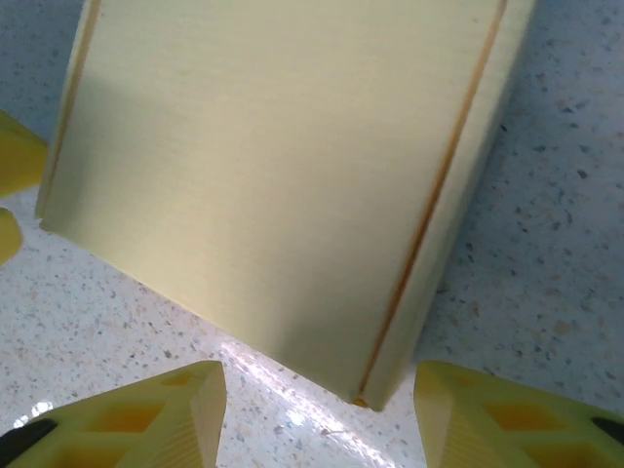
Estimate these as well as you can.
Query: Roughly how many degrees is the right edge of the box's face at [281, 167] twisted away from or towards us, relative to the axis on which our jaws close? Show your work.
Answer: Normal (right, down, forward): x=-0.42, y=-0.05, z=-0.91
Line between the fingertips: x=1.00, y=-0.01, z=-0.01
Result: towards us by 24°
